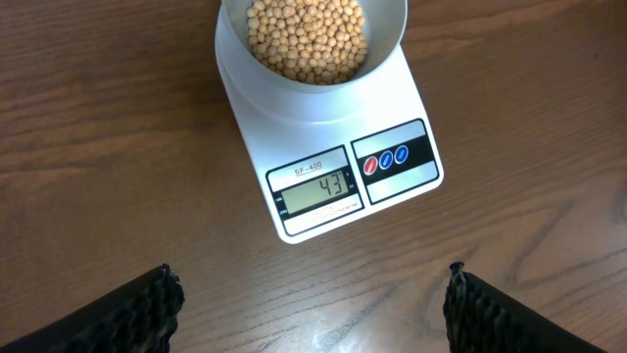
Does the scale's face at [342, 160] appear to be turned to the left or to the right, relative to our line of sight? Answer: to the right
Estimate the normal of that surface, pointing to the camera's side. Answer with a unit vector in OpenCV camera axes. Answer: [0.19, 0.01, -0.98]
